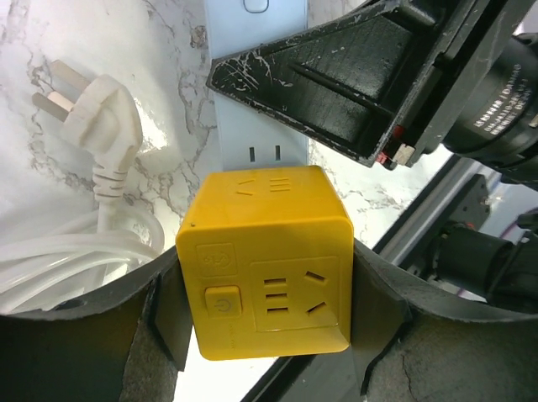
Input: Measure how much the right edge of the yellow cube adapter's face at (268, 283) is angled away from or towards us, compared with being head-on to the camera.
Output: away from us by 2 deg
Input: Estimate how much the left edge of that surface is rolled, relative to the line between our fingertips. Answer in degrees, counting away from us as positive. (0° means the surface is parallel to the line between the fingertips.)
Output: -3
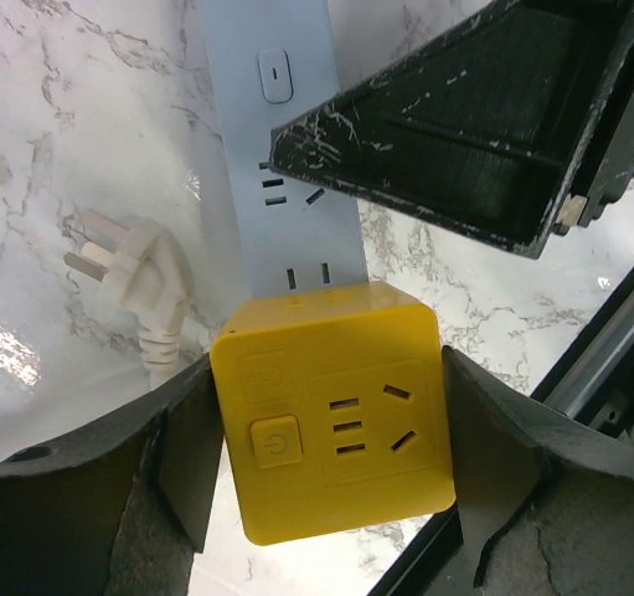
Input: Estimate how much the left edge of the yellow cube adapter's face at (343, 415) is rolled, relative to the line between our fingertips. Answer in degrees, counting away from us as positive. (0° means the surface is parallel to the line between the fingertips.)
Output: -5
